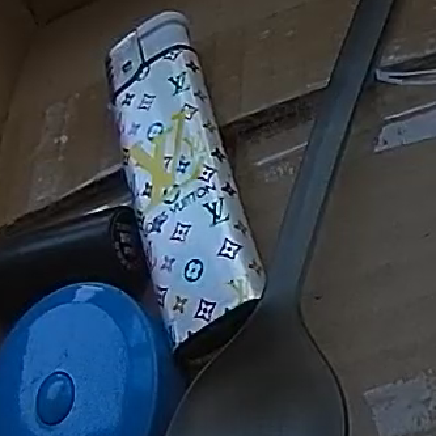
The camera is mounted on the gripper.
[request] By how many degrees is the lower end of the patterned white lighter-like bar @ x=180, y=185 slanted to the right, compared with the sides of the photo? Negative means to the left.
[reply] 14
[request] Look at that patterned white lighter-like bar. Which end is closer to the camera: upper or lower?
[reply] lower
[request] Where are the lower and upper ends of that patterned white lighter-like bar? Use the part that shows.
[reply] x=228, y=351 and x=145, y=16
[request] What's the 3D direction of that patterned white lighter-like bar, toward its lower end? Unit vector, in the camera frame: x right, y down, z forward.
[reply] x=0.25, y=0.79, z=-0.56
